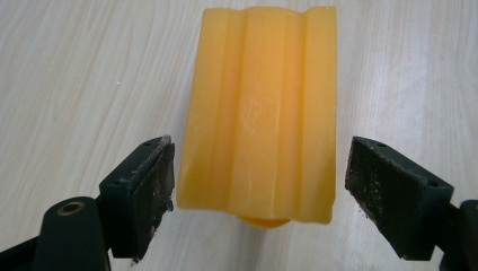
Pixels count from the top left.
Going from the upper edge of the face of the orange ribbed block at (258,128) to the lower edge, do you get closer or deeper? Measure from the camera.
Closer
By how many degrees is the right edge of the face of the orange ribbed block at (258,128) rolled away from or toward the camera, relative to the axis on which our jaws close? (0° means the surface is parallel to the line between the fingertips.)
Toward the camera by 7°
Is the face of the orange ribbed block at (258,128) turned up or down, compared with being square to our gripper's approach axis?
Up
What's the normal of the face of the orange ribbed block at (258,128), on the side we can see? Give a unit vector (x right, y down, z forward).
[-0.13, -0.22, -0.97]
